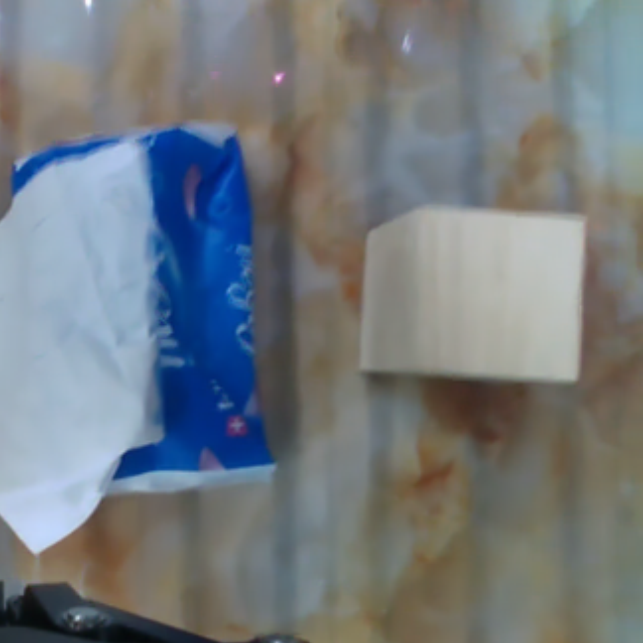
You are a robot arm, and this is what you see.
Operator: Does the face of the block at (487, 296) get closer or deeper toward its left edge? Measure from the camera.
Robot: Closer
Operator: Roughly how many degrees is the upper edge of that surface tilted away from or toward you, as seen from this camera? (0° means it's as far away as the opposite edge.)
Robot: 7° away from me
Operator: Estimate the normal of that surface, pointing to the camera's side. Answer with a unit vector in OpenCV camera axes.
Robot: (0.28, -0.09, -0.96)
